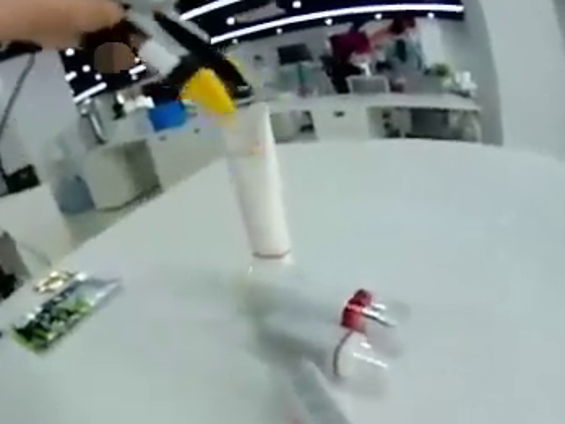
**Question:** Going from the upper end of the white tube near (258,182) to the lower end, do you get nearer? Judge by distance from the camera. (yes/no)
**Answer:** No

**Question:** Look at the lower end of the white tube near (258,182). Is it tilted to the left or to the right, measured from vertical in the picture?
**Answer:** Right

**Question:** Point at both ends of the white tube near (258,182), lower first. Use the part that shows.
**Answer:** (268,259) and (244,106)

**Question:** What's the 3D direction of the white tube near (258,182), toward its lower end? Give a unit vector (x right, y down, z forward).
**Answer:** [0.10, 0.94, 0.32]

